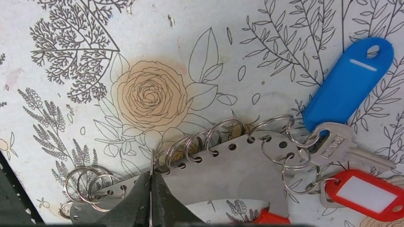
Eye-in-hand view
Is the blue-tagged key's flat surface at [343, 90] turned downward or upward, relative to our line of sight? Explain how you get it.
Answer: Normal (right, down, forward): x=0.04, y=0.37, z=-0.93
Result: downward
